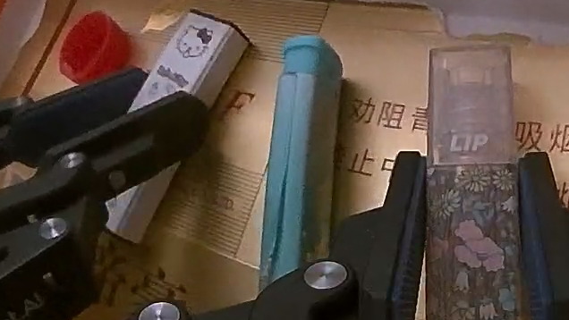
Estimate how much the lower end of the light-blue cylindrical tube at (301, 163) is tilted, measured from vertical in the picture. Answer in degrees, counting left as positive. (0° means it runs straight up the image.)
5
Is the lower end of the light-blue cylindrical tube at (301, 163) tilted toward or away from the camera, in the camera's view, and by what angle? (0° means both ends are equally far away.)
18° toward the camera
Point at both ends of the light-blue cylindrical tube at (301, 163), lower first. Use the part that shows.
(293, 291) and (315, 35)
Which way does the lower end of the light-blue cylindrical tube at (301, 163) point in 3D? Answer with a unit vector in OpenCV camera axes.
[-0.11, 0.95, -0.29]
